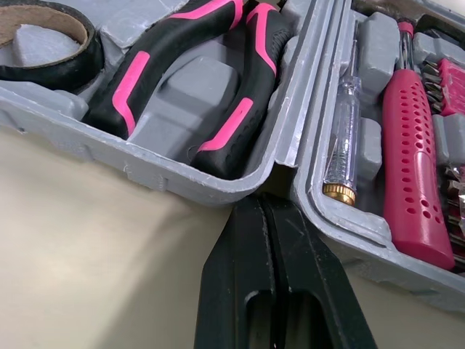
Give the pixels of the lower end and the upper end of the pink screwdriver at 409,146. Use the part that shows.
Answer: 417,267 and 400,22
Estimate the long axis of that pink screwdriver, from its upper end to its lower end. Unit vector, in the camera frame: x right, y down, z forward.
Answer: [-0.30, 0.77, -0.56]
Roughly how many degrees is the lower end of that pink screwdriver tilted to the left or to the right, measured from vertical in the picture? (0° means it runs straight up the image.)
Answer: 4° to the right.
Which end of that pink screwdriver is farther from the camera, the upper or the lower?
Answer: The upper end.
